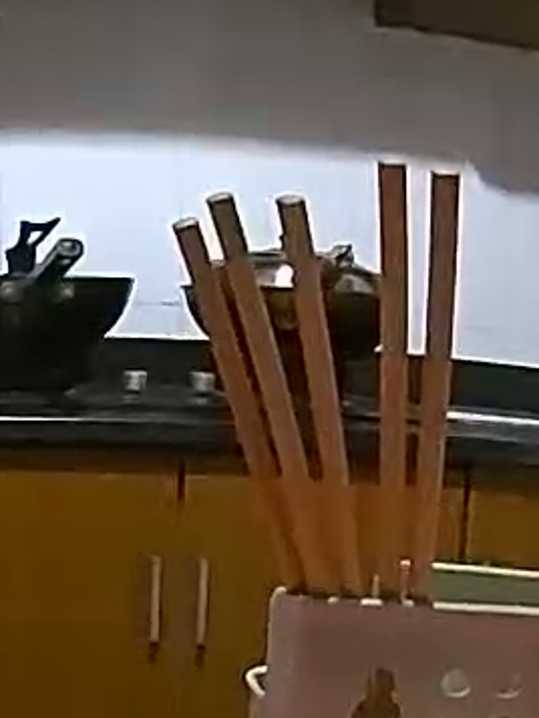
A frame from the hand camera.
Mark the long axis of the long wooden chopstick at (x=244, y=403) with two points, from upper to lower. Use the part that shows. (x=181, y=220) and (x=302, y=588)
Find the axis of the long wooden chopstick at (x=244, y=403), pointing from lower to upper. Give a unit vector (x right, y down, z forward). (-0.26, -0.89, -0.37)
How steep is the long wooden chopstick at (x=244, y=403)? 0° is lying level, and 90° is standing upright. 61°
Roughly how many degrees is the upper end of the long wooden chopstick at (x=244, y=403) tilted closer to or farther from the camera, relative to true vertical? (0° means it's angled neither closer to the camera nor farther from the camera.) 22° closer
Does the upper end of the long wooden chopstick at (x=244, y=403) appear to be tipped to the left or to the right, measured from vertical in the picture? left
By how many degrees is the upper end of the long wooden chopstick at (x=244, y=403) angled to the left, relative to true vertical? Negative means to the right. 20
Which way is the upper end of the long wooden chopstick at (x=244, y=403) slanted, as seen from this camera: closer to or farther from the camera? closer
